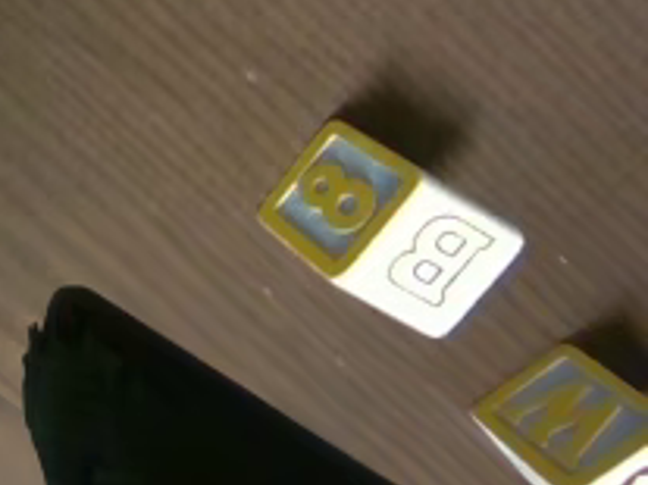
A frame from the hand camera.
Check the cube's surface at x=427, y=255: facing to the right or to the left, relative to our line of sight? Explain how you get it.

Normal (right, down, forward): x=0.51, y=0.45, z=-0.73
Result: Right.

